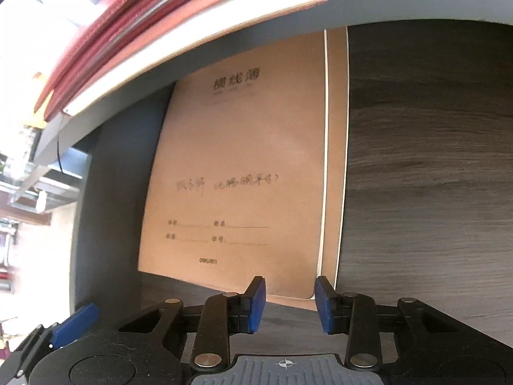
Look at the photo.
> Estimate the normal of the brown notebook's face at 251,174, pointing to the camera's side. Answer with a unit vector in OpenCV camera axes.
(-0.45, -0.26, -0.85)
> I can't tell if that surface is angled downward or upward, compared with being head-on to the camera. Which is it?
upward
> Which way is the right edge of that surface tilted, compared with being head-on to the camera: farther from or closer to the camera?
closer to the camera
